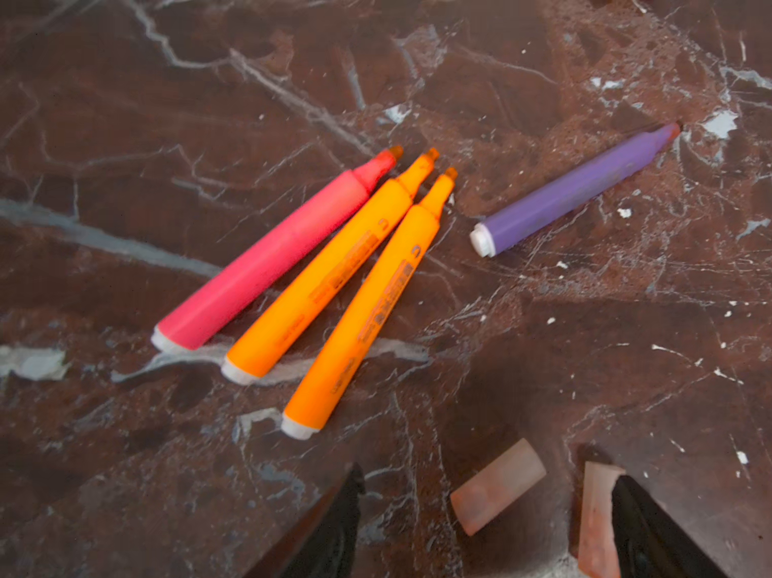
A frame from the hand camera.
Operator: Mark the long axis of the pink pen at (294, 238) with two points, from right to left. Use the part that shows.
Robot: (401, 148) and (160, 350)
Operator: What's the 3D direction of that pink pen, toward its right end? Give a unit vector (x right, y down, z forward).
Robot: x=0.73, y=-0.68, z=0.07
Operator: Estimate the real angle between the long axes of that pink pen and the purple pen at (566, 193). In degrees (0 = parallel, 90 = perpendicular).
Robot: 15°.
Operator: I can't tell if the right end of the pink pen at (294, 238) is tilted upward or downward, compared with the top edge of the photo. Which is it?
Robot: Upward.
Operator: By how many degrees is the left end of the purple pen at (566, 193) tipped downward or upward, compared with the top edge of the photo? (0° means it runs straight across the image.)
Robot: Downward by 31°.
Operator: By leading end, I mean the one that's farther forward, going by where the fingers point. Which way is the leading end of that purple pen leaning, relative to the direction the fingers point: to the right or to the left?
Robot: To the right.
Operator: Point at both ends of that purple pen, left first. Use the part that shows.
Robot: (474, 247) and (679, 125)
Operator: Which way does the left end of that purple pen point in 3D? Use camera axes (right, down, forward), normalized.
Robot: x=-0.87, y=0.50, z=0.04
